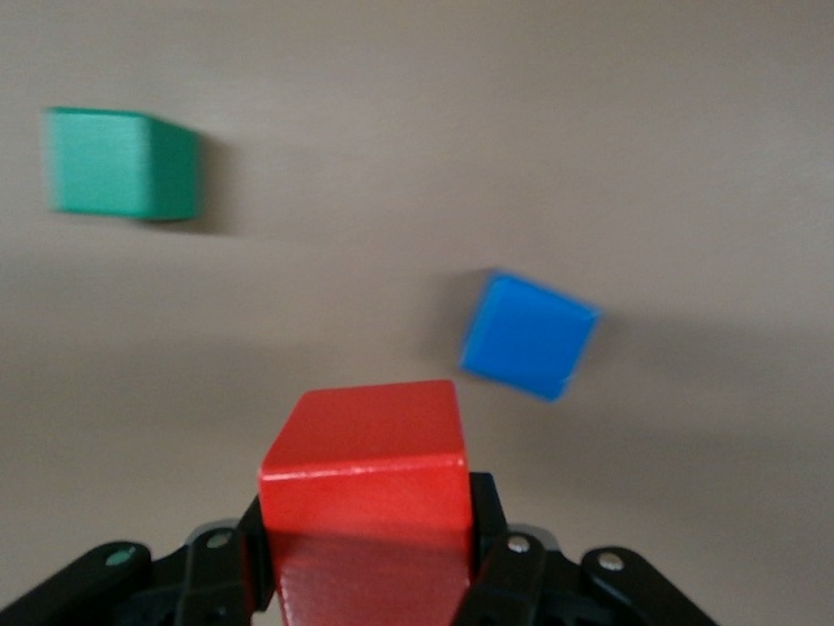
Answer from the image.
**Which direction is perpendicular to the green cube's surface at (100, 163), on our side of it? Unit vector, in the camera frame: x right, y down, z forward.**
x=-0.04, y=0.19, z=-0.98

